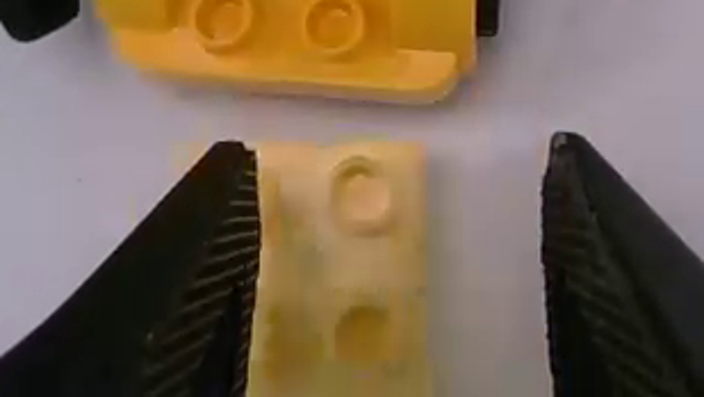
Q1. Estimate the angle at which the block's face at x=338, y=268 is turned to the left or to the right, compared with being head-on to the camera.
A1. Left by 5 deg.

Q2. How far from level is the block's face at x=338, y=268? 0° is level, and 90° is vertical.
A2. 5 deg.

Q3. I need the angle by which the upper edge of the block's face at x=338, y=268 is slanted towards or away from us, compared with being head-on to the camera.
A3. 0 deg.

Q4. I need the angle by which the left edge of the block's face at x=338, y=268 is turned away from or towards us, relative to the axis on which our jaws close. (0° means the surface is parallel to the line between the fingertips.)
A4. Away by 1 deg.

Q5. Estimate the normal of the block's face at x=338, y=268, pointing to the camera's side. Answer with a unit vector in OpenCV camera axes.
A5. (-0.08, -0.06, -0.99)

